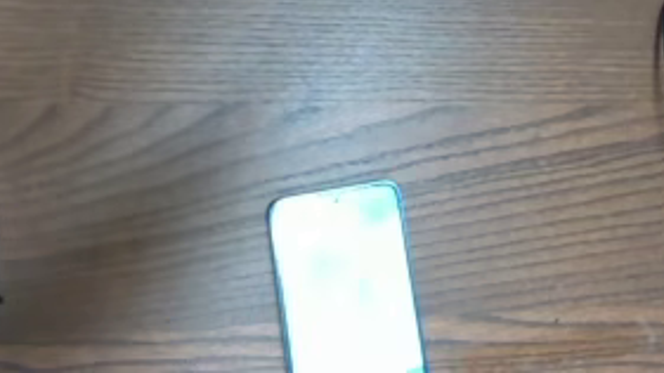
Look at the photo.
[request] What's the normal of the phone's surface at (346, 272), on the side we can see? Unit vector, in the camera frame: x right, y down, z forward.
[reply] x=0.16, y=0.07, z=-0.98
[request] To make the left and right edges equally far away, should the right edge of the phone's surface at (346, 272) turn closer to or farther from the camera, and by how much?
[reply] turn it 10 degrees closer to the camera
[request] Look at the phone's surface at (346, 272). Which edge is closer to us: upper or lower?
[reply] upper
